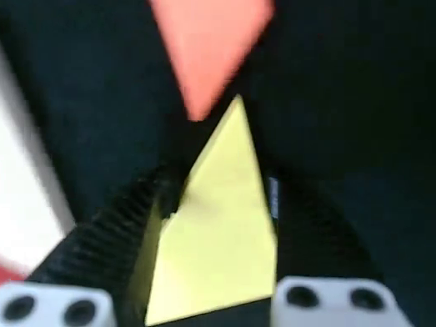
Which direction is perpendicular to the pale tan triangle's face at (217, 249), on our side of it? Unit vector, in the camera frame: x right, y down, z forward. (-0.05, 0.56, -0.83)
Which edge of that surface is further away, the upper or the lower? lower
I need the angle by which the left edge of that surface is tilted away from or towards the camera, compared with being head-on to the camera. away by 4 deg
